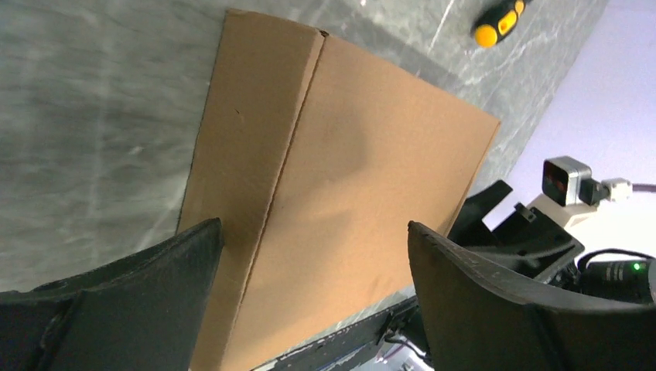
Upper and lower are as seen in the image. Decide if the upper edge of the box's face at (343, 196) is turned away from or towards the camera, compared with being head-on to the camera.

Towards the camera

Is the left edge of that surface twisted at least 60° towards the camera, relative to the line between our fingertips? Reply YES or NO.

NO

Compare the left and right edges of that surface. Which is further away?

The right edge

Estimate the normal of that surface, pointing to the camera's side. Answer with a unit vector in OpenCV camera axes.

(0.70, 0.43, -0.56)

